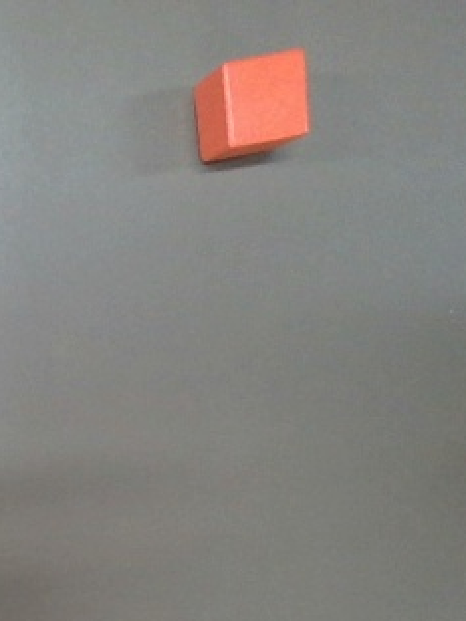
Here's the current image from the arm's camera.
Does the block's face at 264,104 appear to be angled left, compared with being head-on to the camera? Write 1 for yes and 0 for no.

0

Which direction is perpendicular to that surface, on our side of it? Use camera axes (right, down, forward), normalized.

[0.36, 0.11, -0.93]

